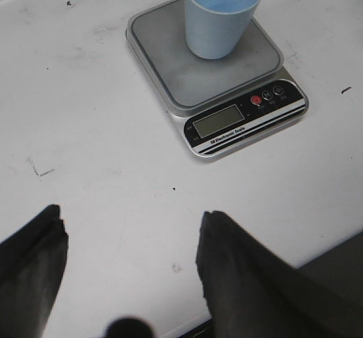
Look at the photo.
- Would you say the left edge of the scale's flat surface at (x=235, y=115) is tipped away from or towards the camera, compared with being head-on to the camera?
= Towards the camera
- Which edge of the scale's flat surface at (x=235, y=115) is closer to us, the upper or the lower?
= The lower edge
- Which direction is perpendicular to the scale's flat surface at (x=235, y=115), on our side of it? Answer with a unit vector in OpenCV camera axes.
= (0.14, -0.24, -0.96)
